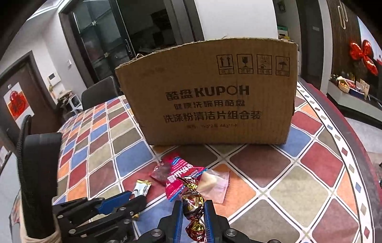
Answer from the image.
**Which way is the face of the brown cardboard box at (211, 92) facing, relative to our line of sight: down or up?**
down

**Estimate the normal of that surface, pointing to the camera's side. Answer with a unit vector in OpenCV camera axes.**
(-0.21, 0.56, -0.80)

